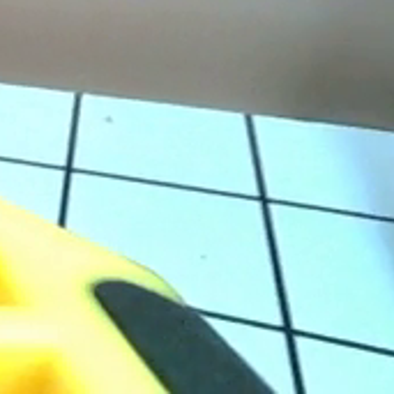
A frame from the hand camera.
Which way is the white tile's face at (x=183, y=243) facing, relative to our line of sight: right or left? Right.
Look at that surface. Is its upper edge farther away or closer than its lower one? Farther away.
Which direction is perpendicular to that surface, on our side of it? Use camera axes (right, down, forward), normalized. [0.10, -0.82, -0.56]
